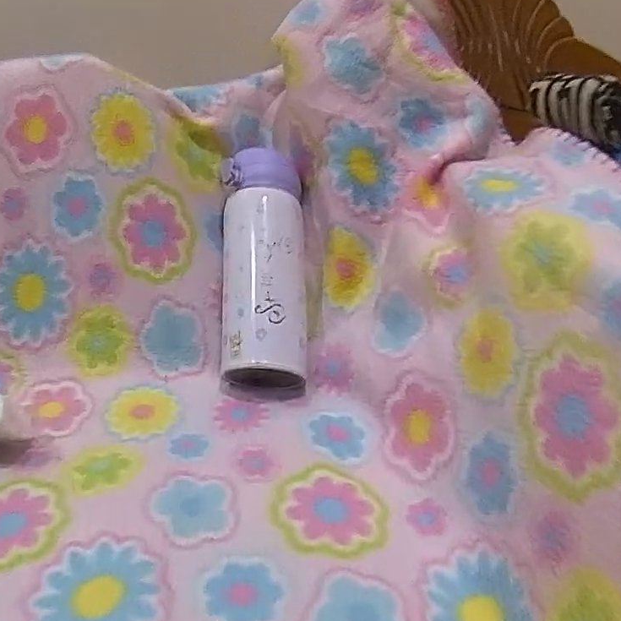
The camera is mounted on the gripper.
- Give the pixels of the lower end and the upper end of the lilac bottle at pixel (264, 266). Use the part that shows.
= (267, 388) and (254, 146)
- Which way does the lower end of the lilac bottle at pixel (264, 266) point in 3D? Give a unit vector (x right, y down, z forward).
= (0.03, 0.93, -0.38)
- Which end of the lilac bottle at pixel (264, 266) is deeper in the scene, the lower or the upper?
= Upper.
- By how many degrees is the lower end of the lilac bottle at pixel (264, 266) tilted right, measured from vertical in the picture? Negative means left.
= 3
